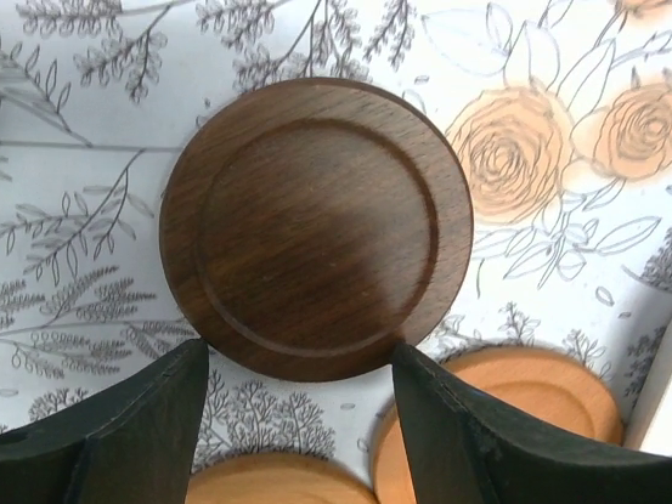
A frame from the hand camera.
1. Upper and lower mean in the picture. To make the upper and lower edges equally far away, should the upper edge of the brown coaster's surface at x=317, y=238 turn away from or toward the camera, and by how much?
turn it 14° away from the camera
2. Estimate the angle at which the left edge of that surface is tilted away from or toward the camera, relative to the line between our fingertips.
4° toward the camera
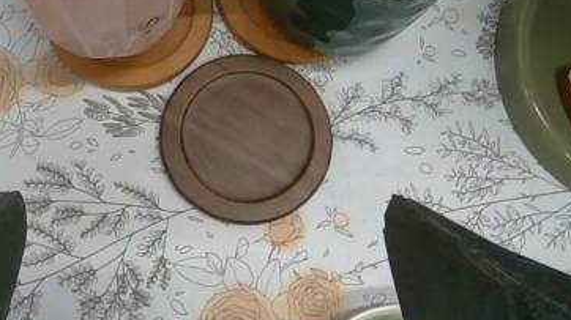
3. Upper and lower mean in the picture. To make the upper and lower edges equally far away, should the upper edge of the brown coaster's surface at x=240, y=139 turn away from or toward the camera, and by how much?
turn it 12° toward the camera
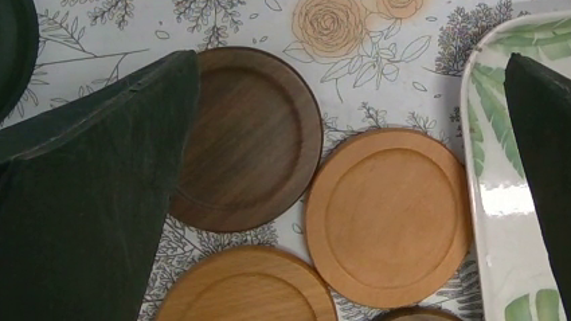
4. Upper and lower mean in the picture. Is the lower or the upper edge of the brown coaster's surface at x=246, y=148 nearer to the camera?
the upper edge
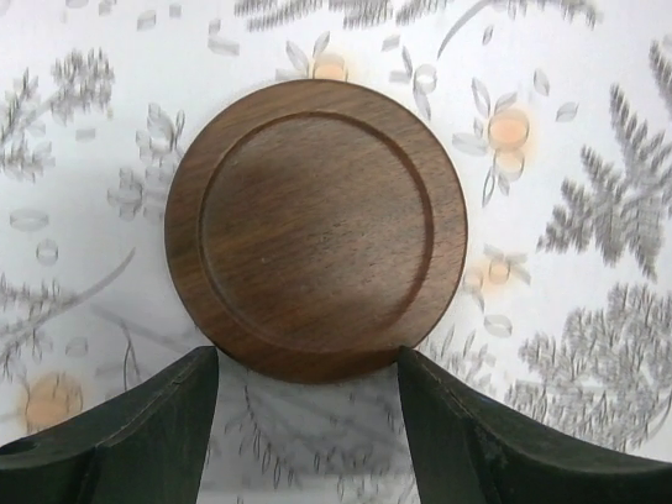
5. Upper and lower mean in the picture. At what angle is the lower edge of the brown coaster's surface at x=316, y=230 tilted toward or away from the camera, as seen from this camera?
4° toward the camera
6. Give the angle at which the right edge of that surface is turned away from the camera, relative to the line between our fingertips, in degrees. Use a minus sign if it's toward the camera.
1
